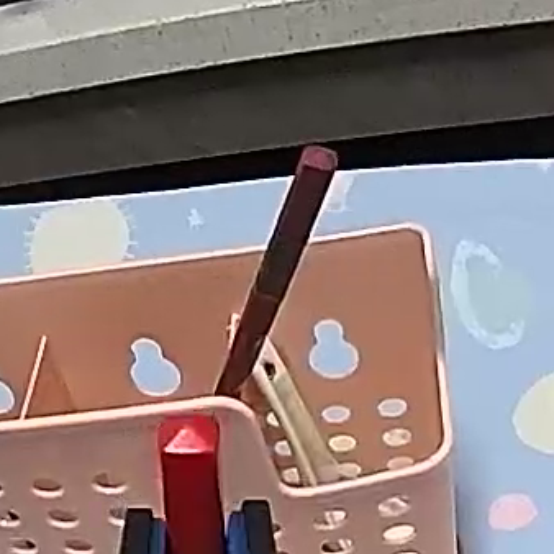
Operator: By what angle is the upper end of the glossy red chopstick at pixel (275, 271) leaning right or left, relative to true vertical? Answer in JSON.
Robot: {"direction": "right", "degrees": 26}
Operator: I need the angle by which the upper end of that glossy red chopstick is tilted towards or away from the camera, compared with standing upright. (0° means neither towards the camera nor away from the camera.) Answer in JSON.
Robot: {"direction": "towards", "degrees": 11}
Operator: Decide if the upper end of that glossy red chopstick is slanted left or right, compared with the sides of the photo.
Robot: Right.
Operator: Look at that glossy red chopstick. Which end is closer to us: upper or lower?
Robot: Upper.
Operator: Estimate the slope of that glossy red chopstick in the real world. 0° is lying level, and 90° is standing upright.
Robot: 62 degrees.
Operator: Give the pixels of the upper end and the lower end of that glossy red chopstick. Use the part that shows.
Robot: (324, 146) and (224, 396)
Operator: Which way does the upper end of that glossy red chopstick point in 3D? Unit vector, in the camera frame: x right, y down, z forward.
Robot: x=0.28, y=-0.69, z=-0.66
